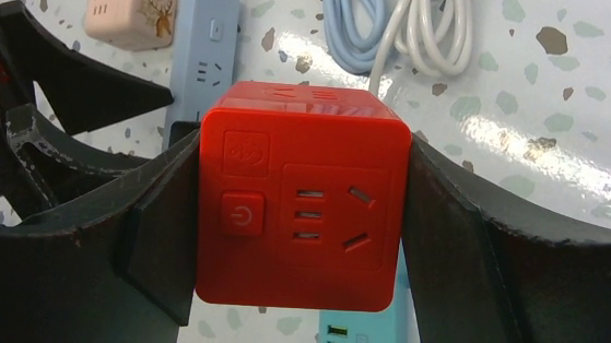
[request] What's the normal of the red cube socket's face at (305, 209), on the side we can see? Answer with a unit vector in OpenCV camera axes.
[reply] x=0.00, y=0.26, z=-0.97
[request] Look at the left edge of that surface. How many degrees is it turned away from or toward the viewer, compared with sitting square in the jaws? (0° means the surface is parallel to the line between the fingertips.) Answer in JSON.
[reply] {"direction": "none", "degrees": 0}
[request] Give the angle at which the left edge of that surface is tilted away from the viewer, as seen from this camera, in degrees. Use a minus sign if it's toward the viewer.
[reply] 0
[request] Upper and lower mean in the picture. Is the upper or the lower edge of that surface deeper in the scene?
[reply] lower
